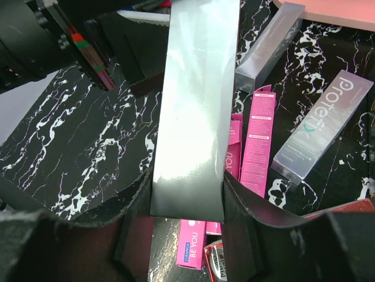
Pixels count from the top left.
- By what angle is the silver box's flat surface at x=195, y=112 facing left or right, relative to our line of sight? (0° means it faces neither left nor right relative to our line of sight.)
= 3° left
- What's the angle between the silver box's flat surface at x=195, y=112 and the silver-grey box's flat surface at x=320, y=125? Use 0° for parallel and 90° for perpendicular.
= 17°
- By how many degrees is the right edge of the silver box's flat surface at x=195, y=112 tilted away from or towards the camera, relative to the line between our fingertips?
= 4° towards
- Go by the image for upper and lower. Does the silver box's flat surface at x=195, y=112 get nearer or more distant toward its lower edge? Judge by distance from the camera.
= Nearer
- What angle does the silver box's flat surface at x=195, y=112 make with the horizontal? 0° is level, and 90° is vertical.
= 18°
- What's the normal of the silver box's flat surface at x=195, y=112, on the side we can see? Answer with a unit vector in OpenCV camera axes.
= [-0.09, -0.14, -0.99]
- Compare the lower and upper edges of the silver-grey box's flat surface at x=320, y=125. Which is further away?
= Upper
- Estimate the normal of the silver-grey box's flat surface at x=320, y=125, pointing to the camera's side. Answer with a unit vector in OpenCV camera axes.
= [-0.24, -0.39, -0.89]
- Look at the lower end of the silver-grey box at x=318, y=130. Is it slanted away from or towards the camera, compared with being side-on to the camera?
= Towards
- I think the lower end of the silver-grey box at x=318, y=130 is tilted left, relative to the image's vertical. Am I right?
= Yes
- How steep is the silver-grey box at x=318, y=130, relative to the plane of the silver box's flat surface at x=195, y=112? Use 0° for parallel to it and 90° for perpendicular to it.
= 6°
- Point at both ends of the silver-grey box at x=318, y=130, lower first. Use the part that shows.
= x=283, y=176 and x=358, y=76
